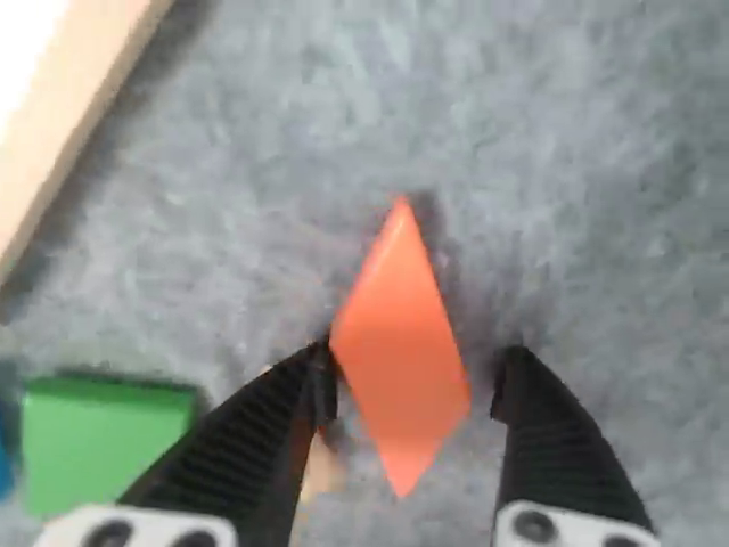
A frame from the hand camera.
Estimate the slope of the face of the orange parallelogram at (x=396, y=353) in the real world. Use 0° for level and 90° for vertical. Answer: 2°
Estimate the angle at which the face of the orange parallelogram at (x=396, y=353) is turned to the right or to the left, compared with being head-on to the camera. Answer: Right by 4°
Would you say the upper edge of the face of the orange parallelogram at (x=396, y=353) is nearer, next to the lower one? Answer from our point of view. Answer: Yes
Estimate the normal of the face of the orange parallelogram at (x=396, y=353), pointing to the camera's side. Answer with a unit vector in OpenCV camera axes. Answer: x=0.01, y=0.40, z=-0.92
